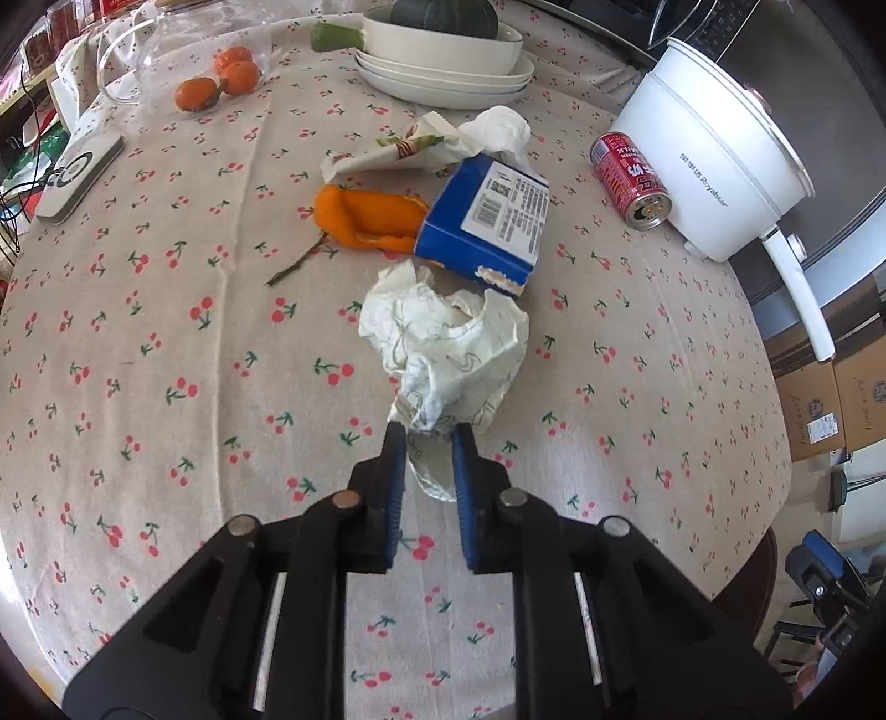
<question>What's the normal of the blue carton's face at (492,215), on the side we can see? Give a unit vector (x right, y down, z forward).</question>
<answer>x=0.31, y=-0.35, z=-0.88</answer>
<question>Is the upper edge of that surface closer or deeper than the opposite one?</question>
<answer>deeper</answer>
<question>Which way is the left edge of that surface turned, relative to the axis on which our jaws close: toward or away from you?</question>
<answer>toward me</answer>
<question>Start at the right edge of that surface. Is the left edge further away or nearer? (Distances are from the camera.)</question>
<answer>nearer</answer>
